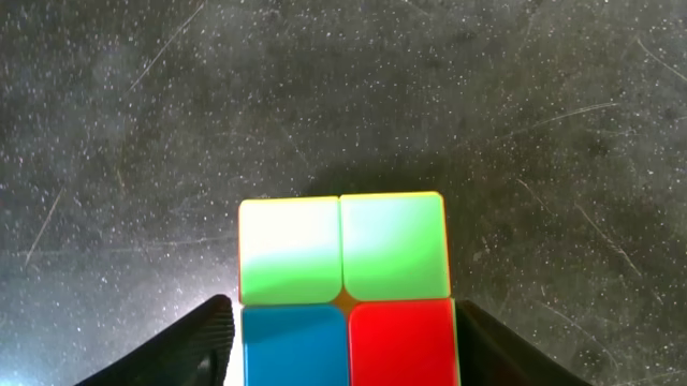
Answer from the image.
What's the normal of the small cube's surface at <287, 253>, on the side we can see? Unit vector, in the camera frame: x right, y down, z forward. [-0.03, -0.15, -0.99]
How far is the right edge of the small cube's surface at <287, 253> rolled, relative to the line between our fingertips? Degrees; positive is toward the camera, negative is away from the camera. 2
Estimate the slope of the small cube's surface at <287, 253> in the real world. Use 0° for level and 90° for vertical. 1°.
